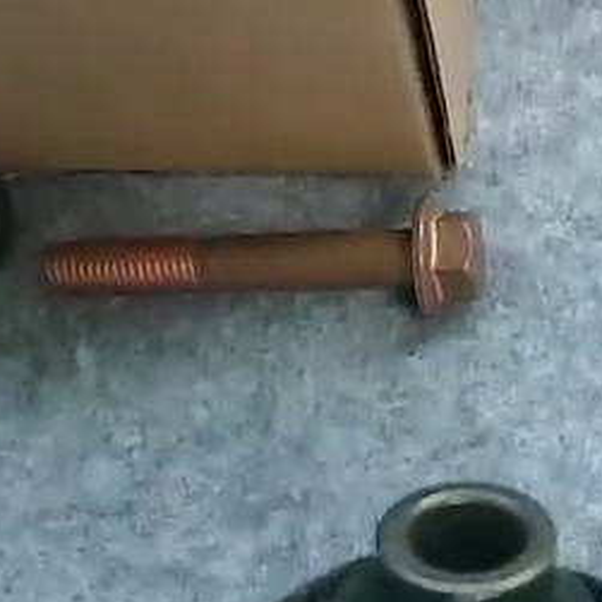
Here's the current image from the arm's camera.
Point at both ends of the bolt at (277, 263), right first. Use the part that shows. (483, 256) and (46, 271)
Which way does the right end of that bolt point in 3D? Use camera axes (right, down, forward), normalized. [0.95, -0.05, -0.30]
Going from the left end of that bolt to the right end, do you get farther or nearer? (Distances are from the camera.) Nearer.
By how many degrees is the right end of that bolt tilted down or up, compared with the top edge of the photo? 2 degrees up.
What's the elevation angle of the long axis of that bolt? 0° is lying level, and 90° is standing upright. 0 degrees.
